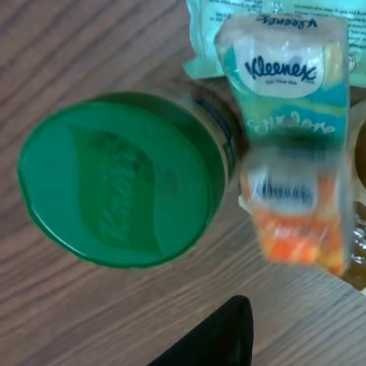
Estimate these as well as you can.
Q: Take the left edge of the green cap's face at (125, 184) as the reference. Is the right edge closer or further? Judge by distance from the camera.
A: closer
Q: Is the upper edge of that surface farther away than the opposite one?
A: nope
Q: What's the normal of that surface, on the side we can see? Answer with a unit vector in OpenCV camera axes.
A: [-0.22, 0.34, -0.91]
